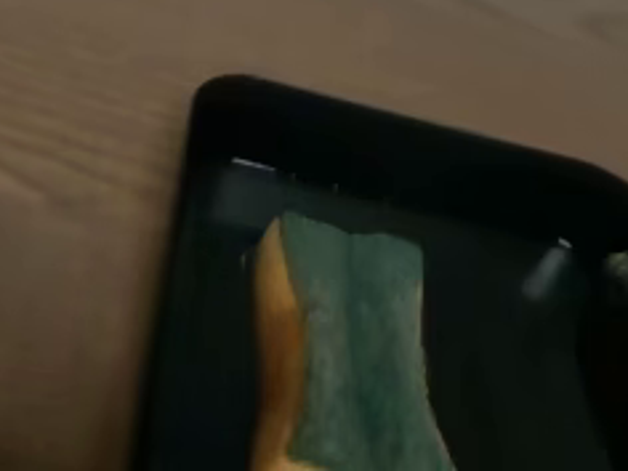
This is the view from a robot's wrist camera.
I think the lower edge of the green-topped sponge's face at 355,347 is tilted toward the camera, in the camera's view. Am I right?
Yes.

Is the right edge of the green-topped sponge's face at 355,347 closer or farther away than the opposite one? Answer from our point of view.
Farther away.

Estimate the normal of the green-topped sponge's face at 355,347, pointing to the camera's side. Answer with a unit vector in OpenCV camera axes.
x=0.35, y=-0.65, z=-0.68

